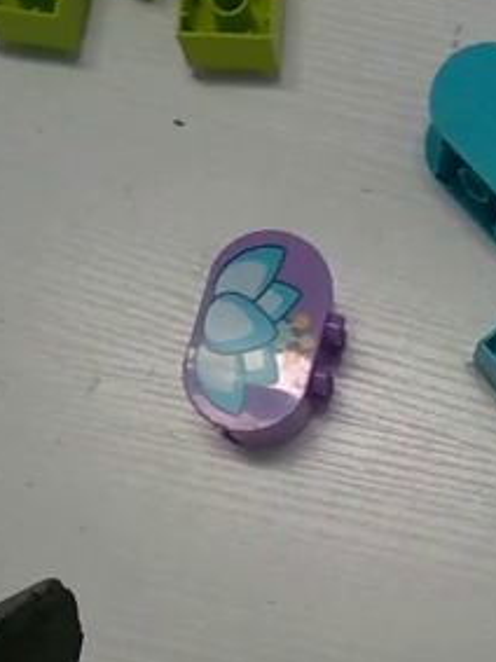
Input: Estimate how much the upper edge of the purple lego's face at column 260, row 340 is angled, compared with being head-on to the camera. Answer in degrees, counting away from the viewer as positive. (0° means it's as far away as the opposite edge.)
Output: 15
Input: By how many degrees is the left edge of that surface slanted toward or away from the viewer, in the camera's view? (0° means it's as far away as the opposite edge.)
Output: 7° away from the viewer.
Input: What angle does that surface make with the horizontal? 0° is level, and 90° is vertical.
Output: 0°.
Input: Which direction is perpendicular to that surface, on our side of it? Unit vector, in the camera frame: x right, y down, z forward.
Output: [-0.14, -0.27, -0.95]
